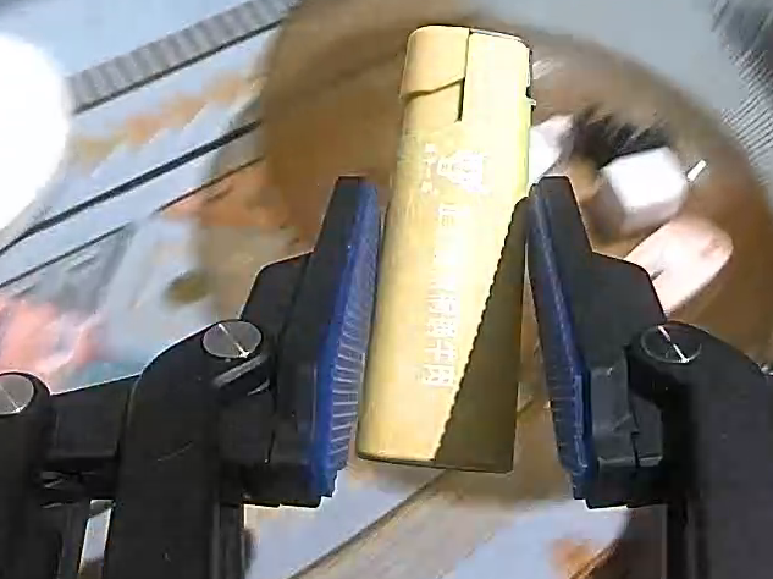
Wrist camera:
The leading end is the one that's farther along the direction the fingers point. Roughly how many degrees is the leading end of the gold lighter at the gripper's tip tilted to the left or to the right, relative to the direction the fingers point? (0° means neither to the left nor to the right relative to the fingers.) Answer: 8° right
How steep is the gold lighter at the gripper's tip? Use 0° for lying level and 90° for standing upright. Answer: 13°
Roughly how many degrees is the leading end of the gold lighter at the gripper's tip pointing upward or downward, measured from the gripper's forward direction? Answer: 34° up
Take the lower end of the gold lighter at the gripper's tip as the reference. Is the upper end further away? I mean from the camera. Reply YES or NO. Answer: YES
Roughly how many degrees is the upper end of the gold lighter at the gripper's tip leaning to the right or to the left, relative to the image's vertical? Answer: 6° right
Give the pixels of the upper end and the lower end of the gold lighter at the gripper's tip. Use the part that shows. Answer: (x=478, y=26) and (x=429, y=469)
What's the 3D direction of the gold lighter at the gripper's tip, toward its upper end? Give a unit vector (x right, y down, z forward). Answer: [0.14, -0.94, 0.31]
